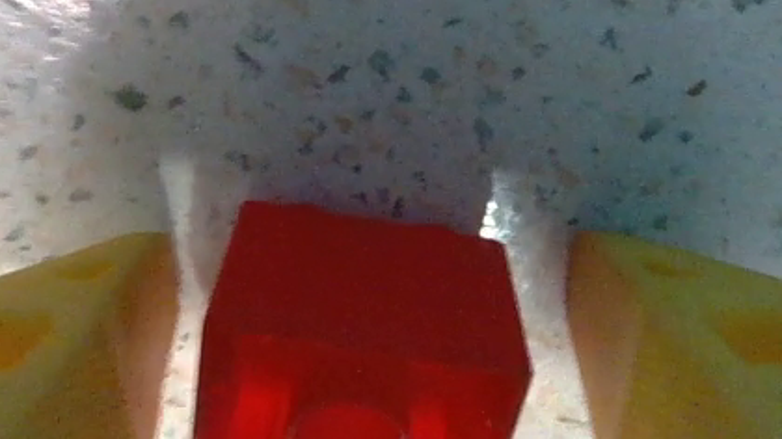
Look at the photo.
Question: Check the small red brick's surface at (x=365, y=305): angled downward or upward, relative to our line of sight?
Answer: Up

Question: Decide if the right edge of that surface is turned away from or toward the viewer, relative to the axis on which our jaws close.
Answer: Away

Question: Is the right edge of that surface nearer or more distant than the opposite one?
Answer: More distant

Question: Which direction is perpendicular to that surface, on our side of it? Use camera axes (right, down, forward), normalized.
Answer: [0.17, -0.79, -0.58]

